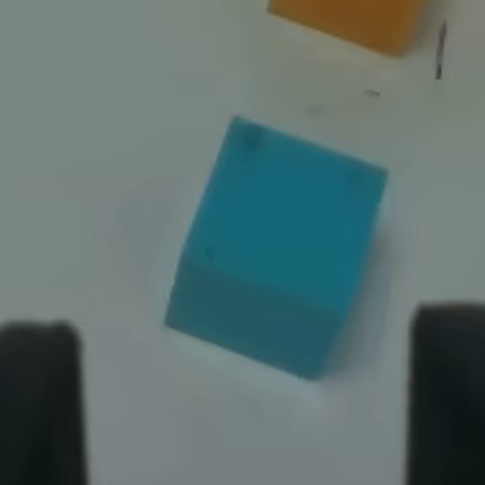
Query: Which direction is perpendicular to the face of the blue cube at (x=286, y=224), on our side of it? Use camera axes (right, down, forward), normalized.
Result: [0.15, -0.47, -0.87]
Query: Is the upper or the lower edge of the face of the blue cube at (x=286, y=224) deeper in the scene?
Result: upper
